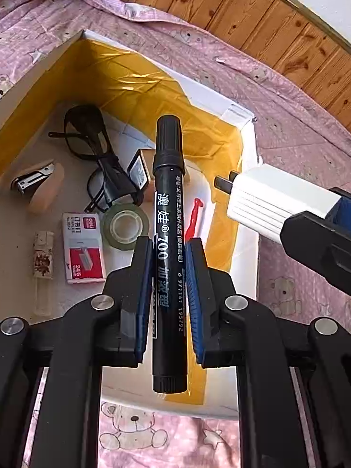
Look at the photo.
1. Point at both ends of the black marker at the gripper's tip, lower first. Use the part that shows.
(168, 393) and (168, 115)
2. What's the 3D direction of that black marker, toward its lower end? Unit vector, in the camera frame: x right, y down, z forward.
[0.01, 0.95, -0.32]
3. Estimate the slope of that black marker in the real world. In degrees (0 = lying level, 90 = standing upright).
5°.
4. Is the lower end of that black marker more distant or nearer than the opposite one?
Nearer.
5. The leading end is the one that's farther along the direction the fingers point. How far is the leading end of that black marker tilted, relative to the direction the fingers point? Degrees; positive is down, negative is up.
-44
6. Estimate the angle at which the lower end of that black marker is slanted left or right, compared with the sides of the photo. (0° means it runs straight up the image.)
0°.
